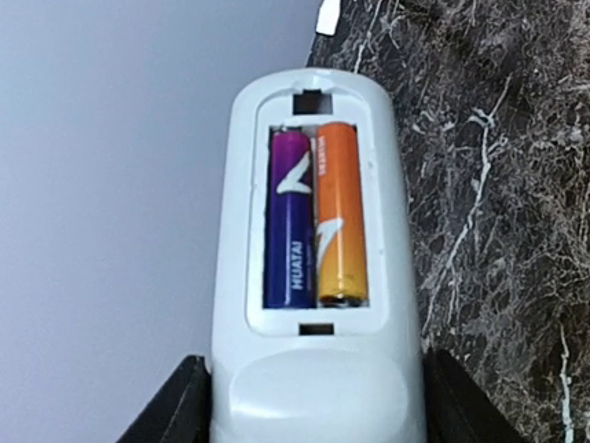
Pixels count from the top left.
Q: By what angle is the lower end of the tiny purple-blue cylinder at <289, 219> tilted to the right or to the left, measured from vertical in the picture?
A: 1 degree to the right.
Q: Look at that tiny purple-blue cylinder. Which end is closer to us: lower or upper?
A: The lower end.
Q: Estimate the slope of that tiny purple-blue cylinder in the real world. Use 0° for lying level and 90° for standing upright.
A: 6 degrees.
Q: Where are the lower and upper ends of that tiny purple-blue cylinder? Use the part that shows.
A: <290, 307> and <288, 131>
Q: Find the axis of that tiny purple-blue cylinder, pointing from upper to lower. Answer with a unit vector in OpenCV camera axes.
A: (0.01, 0.92, -0.40)
